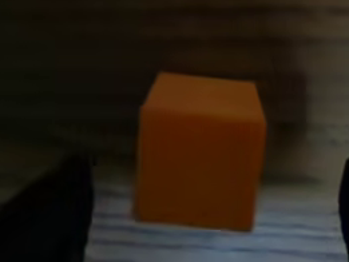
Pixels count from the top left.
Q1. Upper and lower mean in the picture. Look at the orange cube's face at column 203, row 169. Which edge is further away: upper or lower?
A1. the lower edge

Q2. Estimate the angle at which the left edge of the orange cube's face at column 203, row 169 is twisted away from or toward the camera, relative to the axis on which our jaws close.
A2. 4° toward the camera

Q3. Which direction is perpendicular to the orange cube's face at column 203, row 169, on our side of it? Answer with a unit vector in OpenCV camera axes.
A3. (-0.07, 0.35, -0.93)

